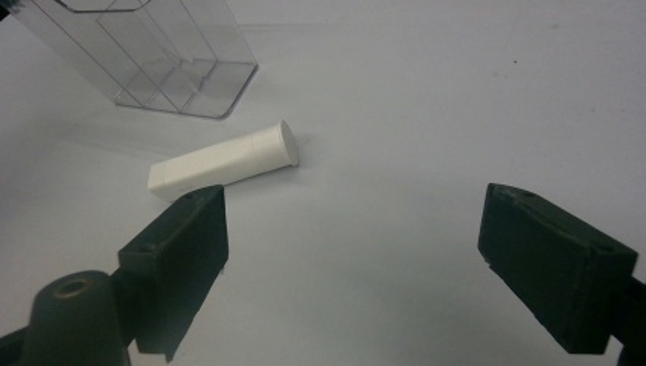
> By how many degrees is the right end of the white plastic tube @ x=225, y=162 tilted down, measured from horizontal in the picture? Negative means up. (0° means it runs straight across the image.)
-17
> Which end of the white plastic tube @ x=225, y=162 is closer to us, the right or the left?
Right.
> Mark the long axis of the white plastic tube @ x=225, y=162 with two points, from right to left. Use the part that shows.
x=295, y=142 and x=148, y=186
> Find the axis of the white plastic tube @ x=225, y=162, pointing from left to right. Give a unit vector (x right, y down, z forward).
[0.95, -0.26, -0.17]
